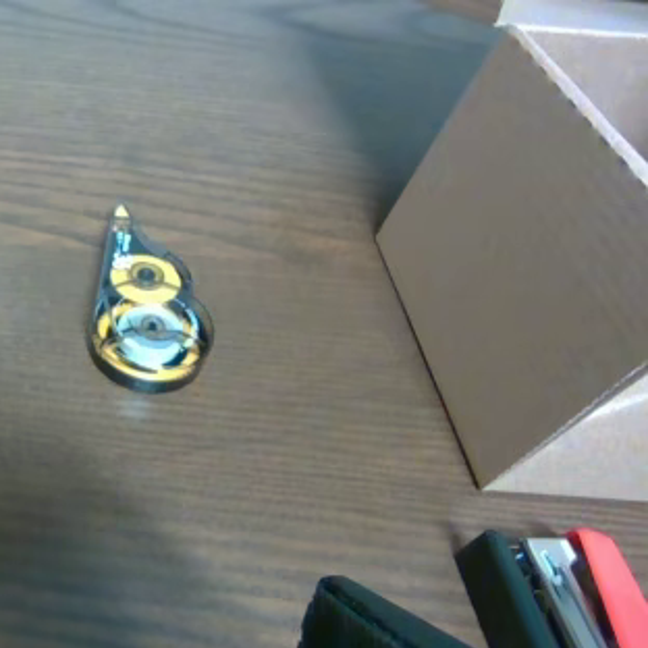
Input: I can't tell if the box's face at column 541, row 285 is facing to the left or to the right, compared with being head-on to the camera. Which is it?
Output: left
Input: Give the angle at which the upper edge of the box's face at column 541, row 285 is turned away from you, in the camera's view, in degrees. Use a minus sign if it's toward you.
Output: 7
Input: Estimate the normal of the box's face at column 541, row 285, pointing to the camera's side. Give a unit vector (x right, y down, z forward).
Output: (-0.90, -0.06, -0.43)
